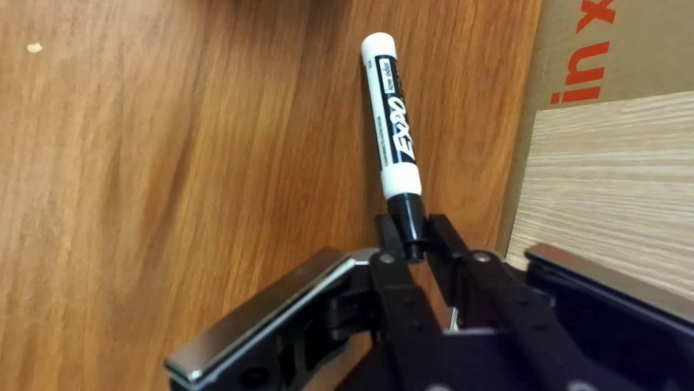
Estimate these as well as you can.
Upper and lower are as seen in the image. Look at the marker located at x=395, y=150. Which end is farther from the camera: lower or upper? The upper end.
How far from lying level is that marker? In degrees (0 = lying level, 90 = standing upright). 26 deg.
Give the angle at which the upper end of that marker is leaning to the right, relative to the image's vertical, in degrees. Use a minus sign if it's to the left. -10
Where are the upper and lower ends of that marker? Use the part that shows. x=375, y=33 and x=414, y=261
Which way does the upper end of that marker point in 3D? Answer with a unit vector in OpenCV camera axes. (-0.11, -0.93, 0.35)
